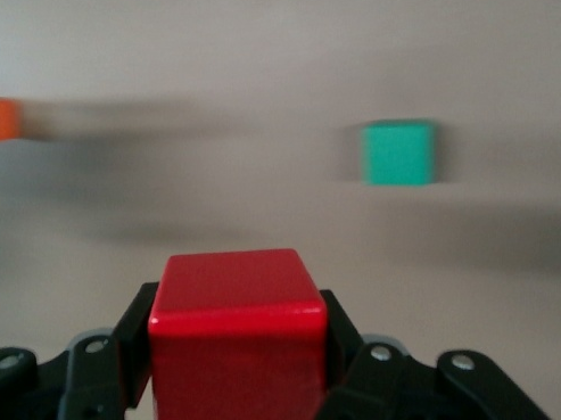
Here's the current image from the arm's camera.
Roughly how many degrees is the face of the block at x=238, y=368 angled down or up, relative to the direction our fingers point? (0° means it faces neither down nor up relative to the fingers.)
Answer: 4° down
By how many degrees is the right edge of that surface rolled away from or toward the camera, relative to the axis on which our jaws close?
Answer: 5° away from the camera
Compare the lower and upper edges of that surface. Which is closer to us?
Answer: The upper edge
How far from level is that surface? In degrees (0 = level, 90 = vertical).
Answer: 26°
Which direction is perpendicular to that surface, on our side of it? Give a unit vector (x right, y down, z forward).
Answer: x=0.11, y=0.32, z=-0.94
